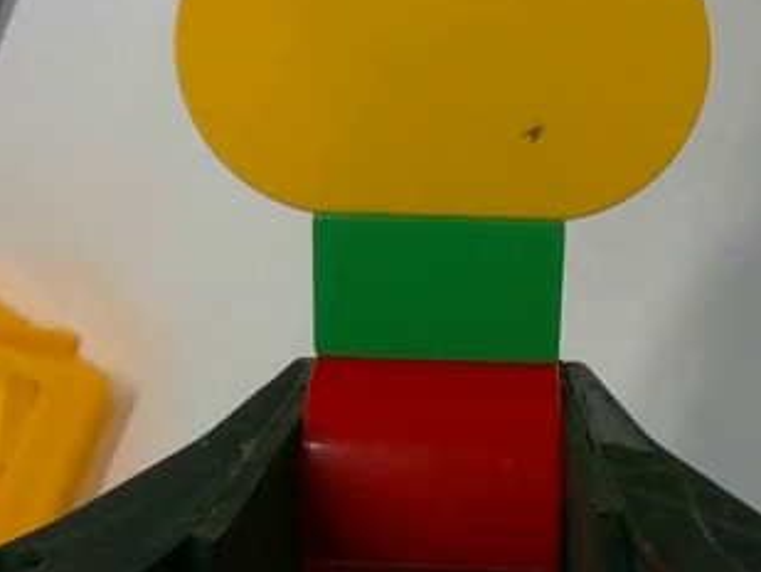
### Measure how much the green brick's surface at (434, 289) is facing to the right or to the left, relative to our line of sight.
To the left by 5 deg

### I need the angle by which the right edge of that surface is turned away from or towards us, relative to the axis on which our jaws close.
Towards us by 2 deg

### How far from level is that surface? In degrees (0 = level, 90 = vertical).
36 deg

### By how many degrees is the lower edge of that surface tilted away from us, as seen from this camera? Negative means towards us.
23

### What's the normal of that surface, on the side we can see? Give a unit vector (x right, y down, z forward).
[-0.13, 0.38, -0.92]

